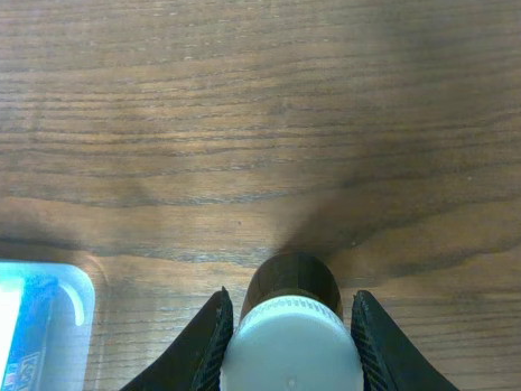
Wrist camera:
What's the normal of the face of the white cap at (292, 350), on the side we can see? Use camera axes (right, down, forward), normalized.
[-0.02, -0.04, -1.00]
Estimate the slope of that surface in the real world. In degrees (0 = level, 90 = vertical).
11°
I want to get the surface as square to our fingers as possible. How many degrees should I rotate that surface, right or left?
turn it 5° left
